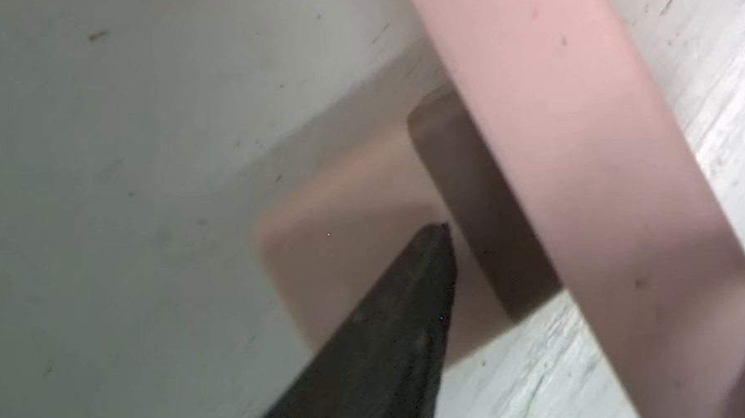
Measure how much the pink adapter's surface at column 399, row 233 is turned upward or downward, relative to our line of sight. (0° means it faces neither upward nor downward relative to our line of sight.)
23° downward

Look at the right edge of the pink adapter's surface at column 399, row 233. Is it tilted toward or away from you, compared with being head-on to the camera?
toward me

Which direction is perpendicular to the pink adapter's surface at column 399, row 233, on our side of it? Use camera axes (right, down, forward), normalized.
(-0.41, 0.34, -0.85)

